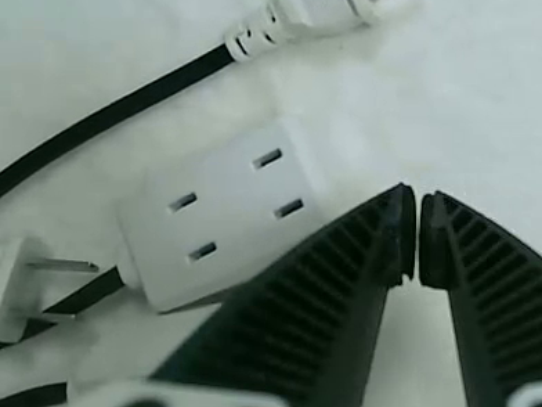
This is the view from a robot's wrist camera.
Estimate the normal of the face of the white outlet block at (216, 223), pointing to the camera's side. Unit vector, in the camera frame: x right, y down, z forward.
[-0.45, 0.03, -0.89]
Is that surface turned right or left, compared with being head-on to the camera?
left
